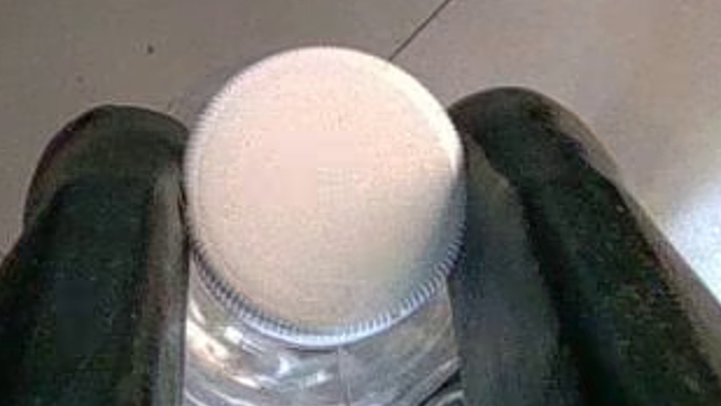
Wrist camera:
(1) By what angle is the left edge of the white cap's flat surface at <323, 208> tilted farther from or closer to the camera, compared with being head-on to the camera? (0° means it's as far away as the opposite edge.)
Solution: farther by 3°
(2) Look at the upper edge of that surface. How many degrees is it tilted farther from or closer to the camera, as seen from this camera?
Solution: closer by 2°
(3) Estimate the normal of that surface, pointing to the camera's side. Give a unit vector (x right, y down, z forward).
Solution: [-0.02, 0.03, -1.00]
